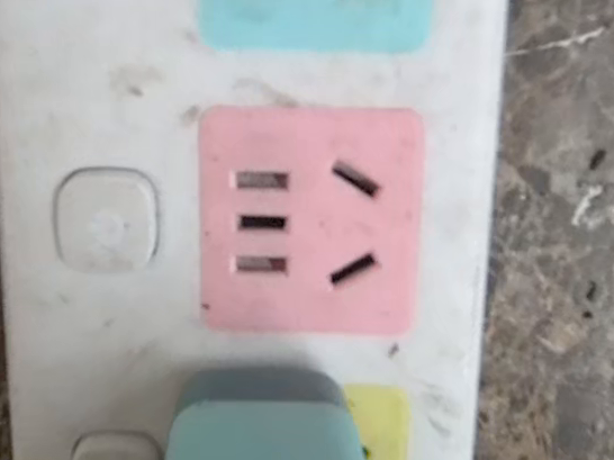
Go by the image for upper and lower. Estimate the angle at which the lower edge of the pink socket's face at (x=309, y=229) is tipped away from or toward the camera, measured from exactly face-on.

16 deg away

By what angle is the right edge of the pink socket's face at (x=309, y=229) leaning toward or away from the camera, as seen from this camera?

2 deg away

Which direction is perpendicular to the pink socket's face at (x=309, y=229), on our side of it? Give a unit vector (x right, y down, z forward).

(0.04, 0.28, -0.96)

